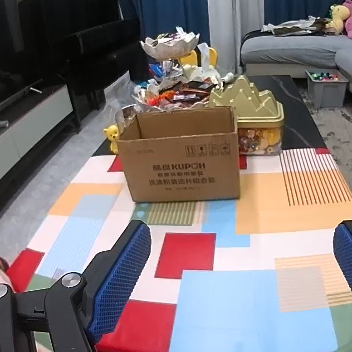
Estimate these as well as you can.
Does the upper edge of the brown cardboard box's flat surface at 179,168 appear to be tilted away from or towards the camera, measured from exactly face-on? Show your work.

Normal (right, down, forward): [-0.15, 0.58, -0.80]
Result: towards

